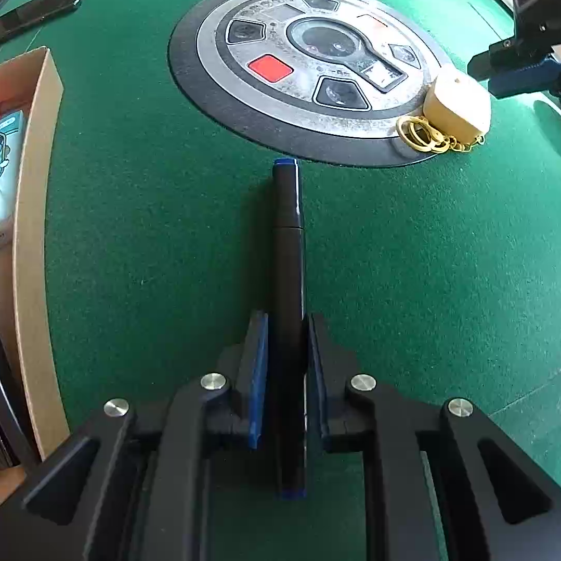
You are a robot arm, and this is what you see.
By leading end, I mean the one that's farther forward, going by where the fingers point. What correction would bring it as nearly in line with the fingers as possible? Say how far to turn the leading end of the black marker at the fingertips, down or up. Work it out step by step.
Ends: upper x=287, y=158; lower x=288, y=497
Axis, lower to upper (right, down, forward): [0.00, -0.96, 0.26]
Fingers: [0.01, -0.39, 0.92]
Result: Turn it 52° down.
